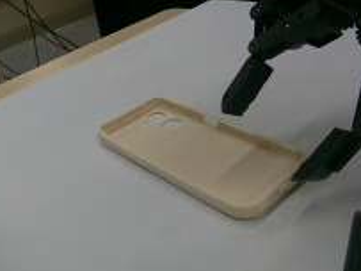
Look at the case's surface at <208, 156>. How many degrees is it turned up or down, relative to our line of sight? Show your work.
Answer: Normal (right, down, forward): x=-0.07, y=-0.84, z=-0.53
Result: up by 55°
